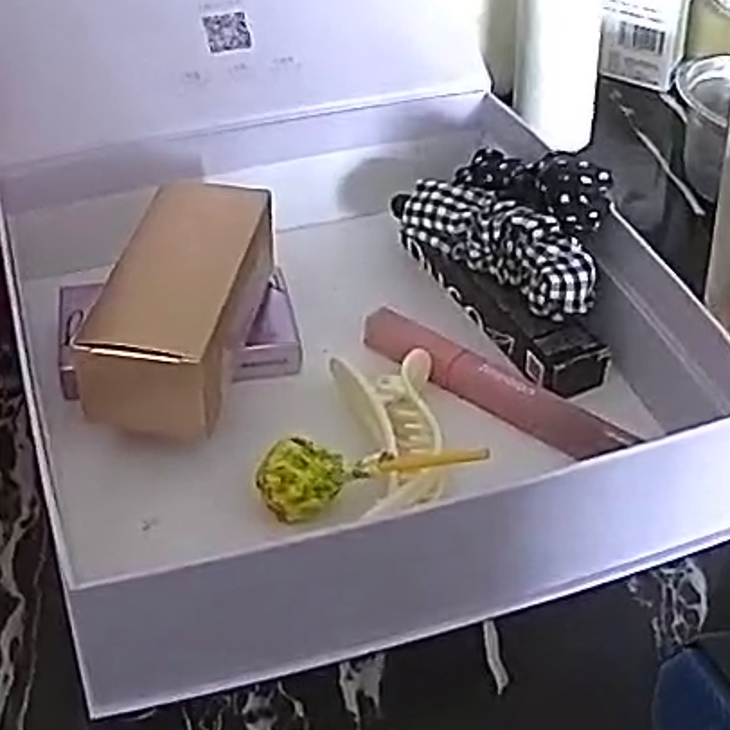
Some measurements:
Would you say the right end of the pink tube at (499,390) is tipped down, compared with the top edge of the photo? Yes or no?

yes

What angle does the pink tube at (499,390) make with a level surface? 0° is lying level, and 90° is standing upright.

3°

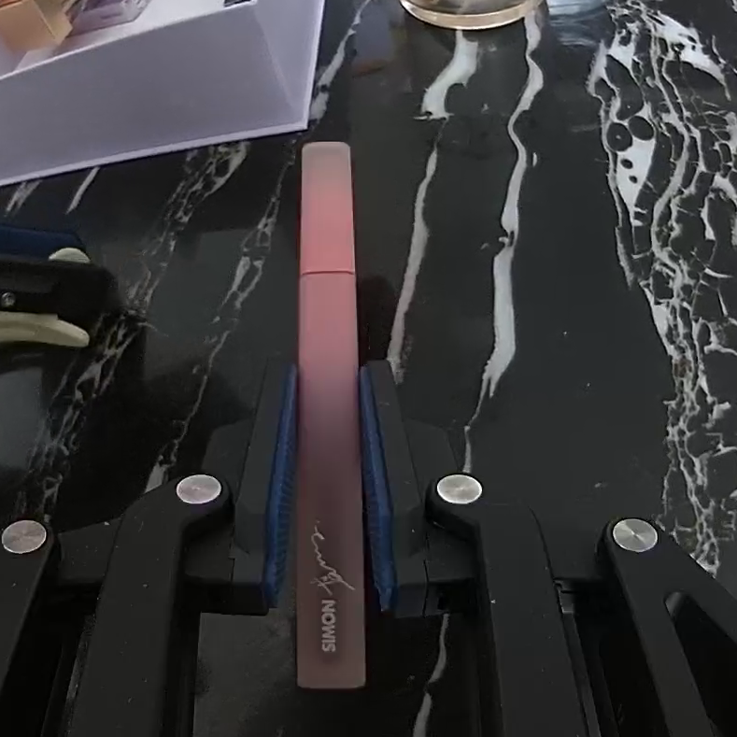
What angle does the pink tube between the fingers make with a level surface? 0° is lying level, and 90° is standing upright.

5°

